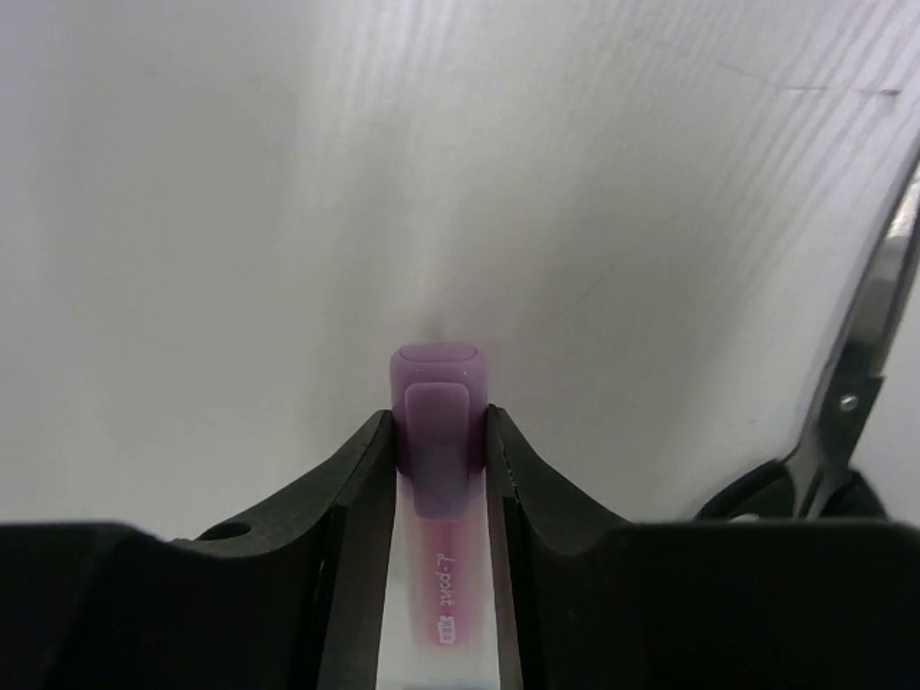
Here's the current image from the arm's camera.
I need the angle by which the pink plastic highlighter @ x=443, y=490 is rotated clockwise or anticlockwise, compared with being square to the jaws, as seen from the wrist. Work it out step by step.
Ends: upper x=438, y=344; lower x=449, y=654
Axis, lower to upper (right, down, forward): [-0.01, -0.90, -0.44]
Fingers: [0.00, -0.76, 0.65]
Result: 0 degrees.
